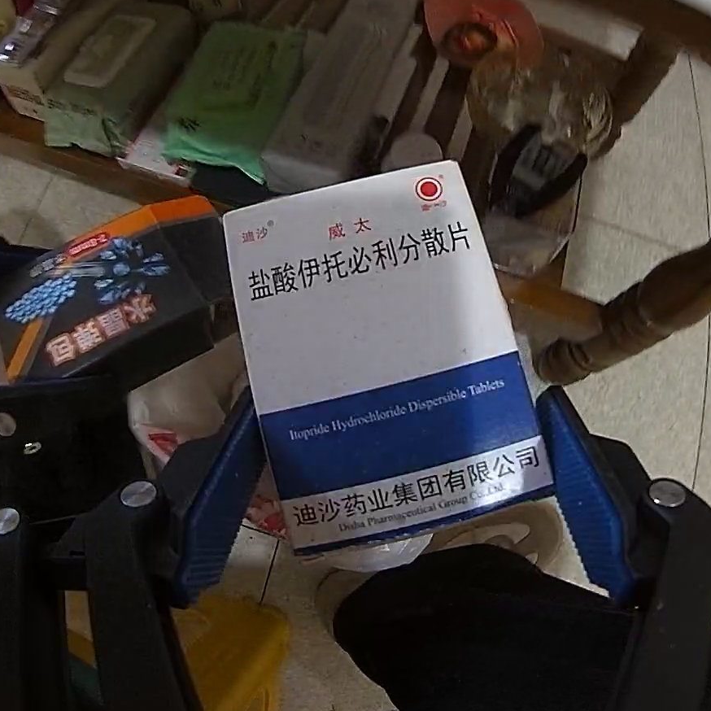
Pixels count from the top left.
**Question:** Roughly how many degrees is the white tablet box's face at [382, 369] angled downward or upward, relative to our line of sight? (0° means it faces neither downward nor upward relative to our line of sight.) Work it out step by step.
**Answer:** Normal (right, down, forward): [-0.12, -0.14, -0.98]
Result: up by 6°

